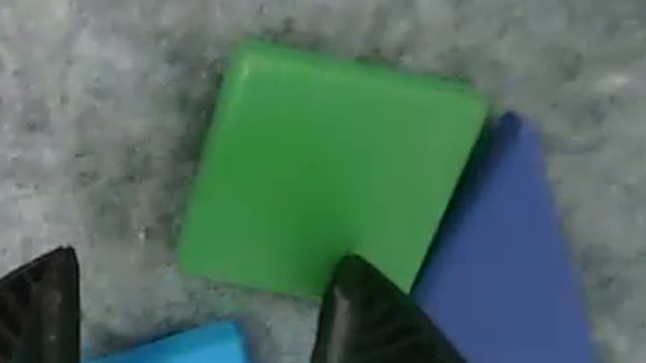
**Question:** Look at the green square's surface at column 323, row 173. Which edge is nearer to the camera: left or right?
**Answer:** left

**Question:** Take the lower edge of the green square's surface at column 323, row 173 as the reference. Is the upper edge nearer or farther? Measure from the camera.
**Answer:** nearer

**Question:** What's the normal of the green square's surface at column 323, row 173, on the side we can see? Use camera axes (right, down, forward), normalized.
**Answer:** x=0.20, y=0.47, z=-0.86

